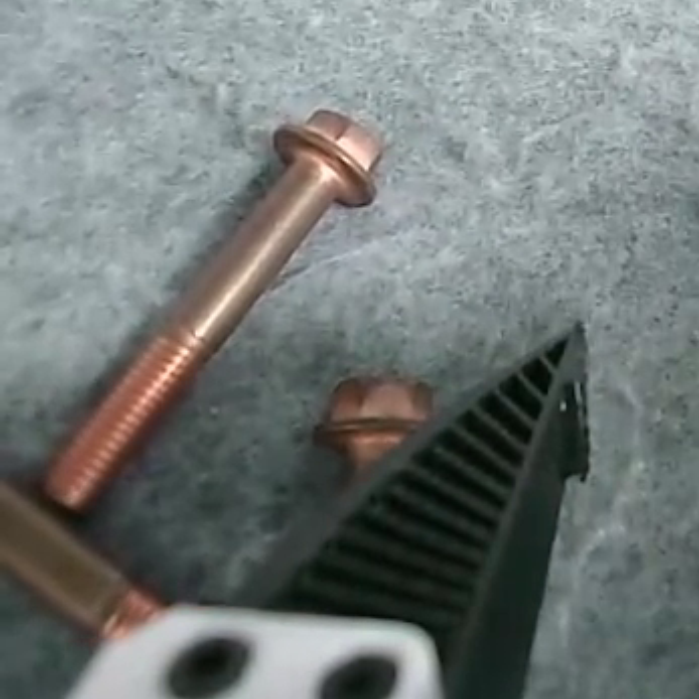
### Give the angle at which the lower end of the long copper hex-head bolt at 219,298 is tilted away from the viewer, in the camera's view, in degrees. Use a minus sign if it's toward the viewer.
-12

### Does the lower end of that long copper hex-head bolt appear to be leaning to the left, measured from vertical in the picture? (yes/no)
Yes.

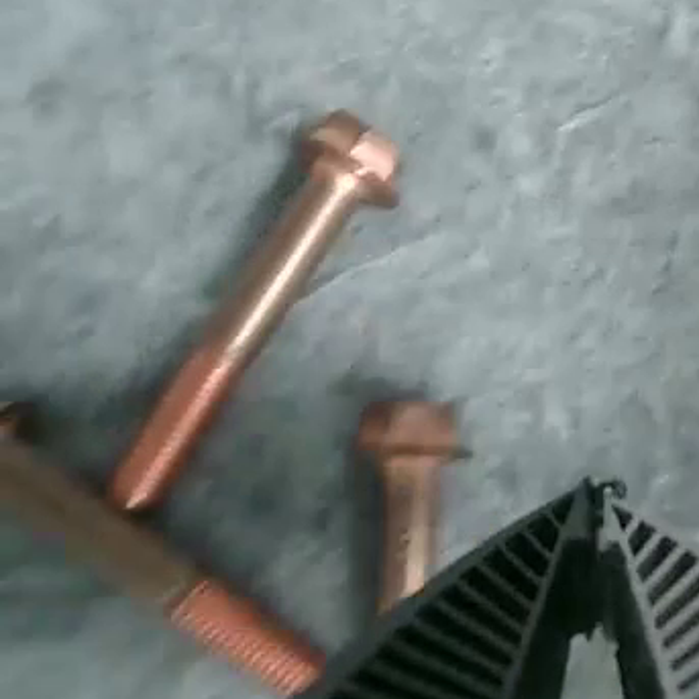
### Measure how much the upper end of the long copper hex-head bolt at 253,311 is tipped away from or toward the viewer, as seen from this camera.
0°.

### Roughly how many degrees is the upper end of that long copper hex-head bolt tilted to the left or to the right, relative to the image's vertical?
Right by 34°.

